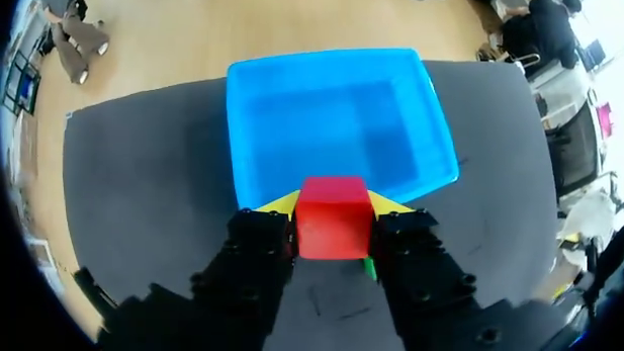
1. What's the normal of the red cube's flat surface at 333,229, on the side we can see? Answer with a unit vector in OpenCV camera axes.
(-0.09, 0.20, -0.97)
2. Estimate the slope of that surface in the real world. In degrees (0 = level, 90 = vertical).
19 degrees
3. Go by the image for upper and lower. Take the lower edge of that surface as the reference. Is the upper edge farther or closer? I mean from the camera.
Closer
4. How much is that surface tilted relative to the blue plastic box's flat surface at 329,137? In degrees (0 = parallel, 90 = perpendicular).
18 degrees
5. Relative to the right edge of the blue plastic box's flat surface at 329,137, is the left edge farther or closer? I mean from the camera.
Closer
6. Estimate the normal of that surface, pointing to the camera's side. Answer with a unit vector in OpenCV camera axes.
(0.10, -0.05, -0.99)
